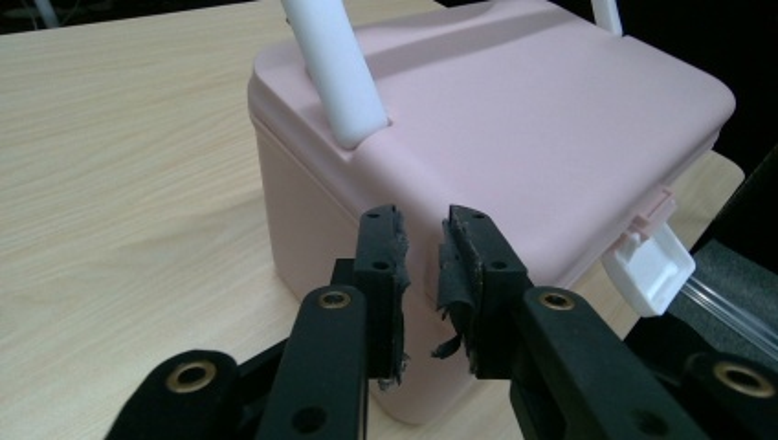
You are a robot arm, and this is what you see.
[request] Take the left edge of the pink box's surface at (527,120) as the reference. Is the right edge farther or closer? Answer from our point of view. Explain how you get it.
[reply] Normal (right, down, forward): x=0.18, y=-0.62, z=-0.77
Result: farther
